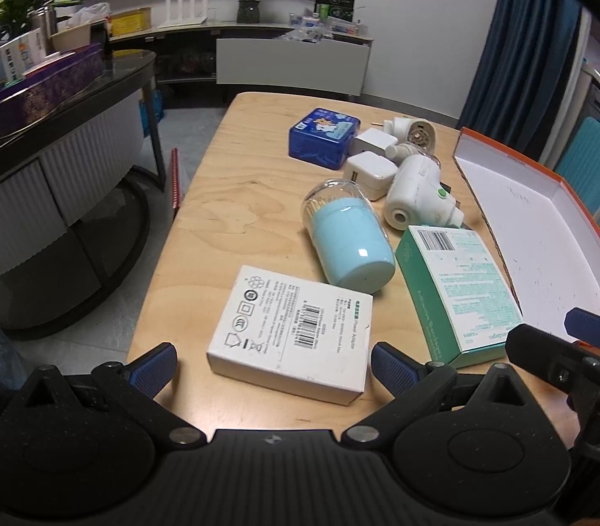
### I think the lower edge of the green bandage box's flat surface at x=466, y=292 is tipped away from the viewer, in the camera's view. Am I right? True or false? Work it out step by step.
Normal (right, down, forward): x=0.12, y=-0.65, z=-0.75
Result: false

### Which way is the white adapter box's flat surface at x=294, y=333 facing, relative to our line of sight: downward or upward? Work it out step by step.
Normal (right, down, forward): x=0.14, y=-0.65, z=-0.74
Result: upward

